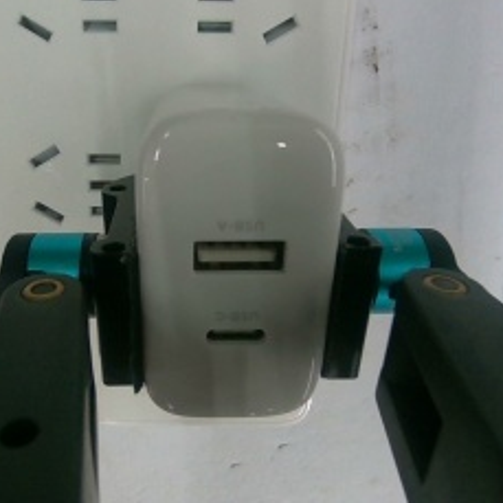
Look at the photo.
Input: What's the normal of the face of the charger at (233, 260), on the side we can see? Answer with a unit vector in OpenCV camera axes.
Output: [0.14, 0.36, -0.92]
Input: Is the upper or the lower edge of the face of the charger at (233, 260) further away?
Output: the lower edge
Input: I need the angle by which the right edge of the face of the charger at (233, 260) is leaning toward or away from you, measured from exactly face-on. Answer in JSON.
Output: {"direction": "away", "degrees": 7}
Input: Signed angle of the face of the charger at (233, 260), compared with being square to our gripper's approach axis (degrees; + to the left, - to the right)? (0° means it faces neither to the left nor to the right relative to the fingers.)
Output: 0
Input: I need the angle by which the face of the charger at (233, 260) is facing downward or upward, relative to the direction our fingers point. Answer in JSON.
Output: {"direction": "down", "degrees": 2}
